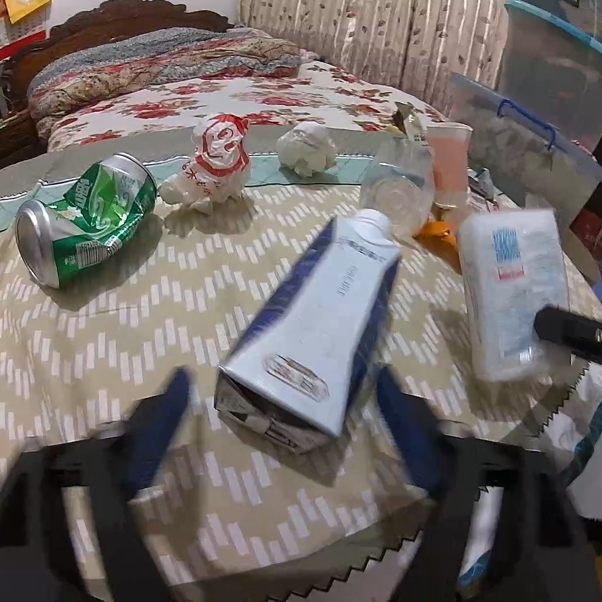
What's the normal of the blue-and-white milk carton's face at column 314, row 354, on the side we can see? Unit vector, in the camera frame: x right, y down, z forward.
x=0.21, y=-0.57, z=-0.79

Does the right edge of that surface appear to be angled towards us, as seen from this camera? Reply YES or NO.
NO

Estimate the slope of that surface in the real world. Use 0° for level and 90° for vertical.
4 deg.

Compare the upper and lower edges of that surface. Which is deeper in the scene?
Upper.

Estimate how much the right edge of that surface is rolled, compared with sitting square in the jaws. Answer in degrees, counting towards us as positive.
-9

